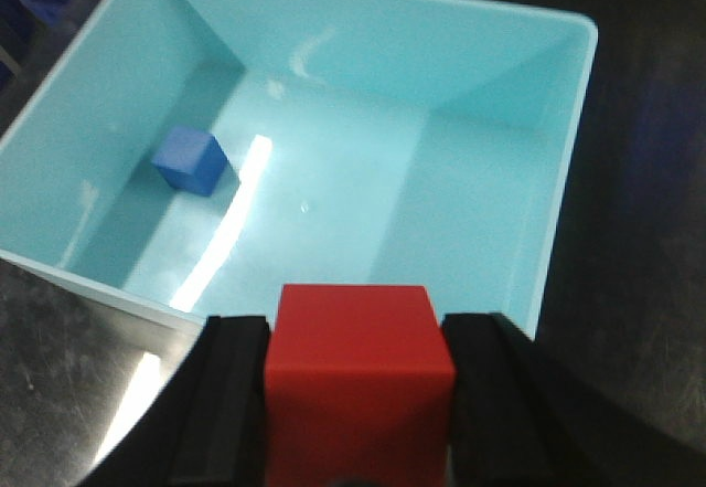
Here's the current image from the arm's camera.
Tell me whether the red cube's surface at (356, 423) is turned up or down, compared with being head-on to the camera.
down
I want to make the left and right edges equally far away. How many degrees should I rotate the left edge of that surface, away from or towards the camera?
turn it away from the camera by 4°
